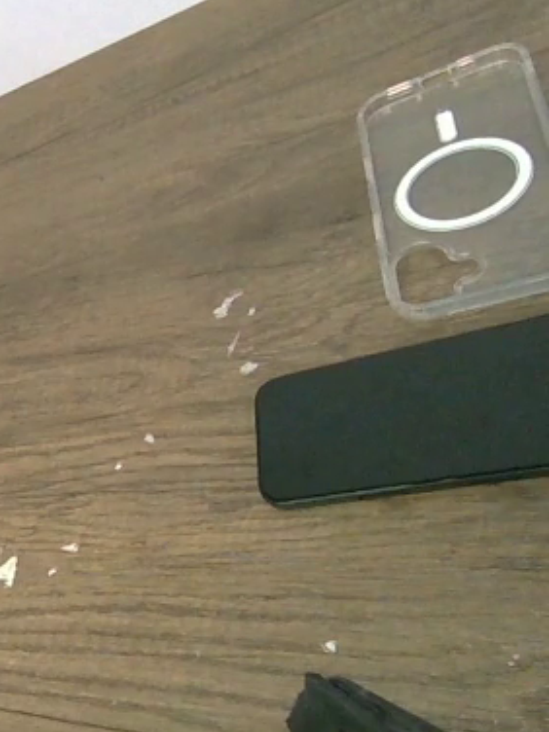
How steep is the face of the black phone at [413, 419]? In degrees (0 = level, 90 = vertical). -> 1 degree
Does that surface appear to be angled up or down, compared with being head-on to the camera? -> Up
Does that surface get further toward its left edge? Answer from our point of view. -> Yes
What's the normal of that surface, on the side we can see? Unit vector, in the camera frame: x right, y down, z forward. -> (-0.31, -0.51, -0.80)
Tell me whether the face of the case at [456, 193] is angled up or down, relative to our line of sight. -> Up
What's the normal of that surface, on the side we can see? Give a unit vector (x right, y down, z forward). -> (-0.30, -0.50, -0.81)
